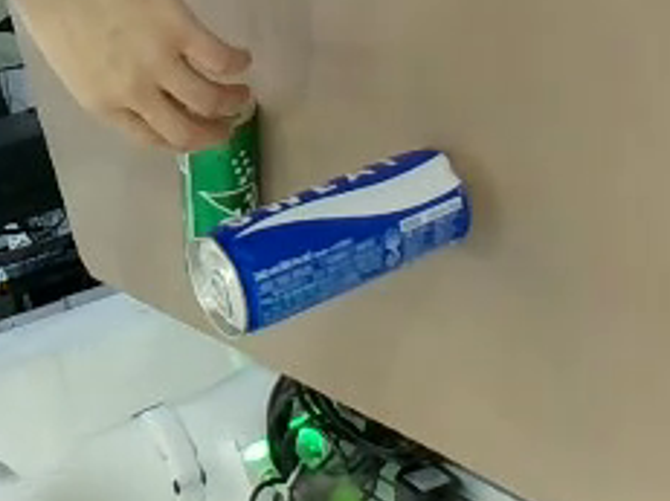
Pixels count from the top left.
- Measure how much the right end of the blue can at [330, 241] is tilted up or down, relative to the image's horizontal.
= up by 24°
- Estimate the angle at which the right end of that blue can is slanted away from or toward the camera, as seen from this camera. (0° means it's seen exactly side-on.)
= away by 27°
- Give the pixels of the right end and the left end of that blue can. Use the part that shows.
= [461, 182] and [198, 300]
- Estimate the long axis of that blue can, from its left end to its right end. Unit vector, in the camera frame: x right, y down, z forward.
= [0.82, -0.37, 0.45]
